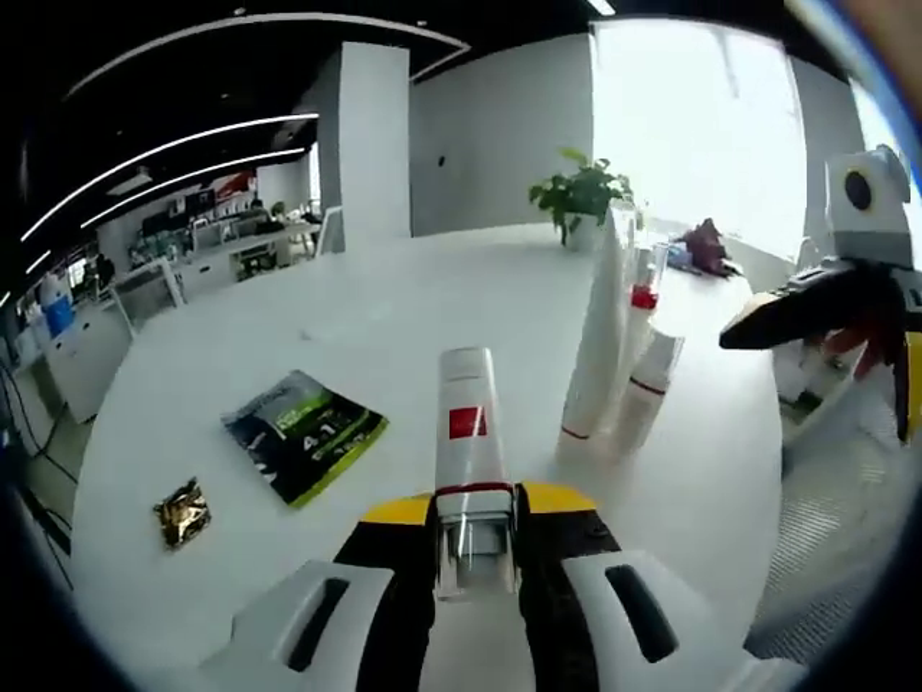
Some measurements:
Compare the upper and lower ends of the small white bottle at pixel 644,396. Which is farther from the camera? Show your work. Ends: lower 618,459; upper 665,331
Axis, upper to lower (right, down, forward): (-0.01, 0.89, 0.45)
Result: Lower
